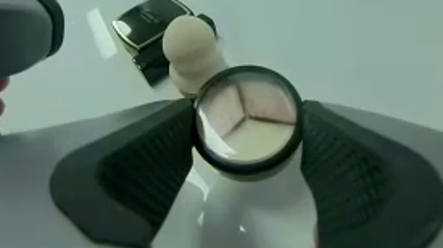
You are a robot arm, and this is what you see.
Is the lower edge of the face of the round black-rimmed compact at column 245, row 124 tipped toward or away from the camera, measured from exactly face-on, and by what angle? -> 15 degrees toward the camera.
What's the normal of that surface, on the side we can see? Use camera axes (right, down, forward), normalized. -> [-0.14, -0.27, -0.95]
